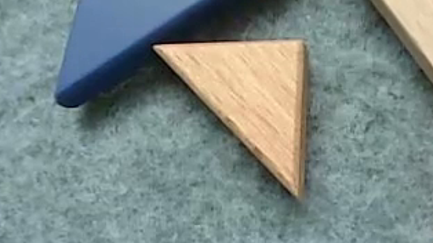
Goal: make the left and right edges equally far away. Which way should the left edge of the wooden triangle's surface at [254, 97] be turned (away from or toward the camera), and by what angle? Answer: turn it 15° toward the camera
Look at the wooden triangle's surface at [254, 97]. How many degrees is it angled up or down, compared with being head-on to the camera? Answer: 18° up
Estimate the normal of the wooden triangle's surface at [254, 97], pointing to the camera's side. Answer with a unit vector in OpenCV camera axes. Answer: [-0.30, -0.27, -0.92]
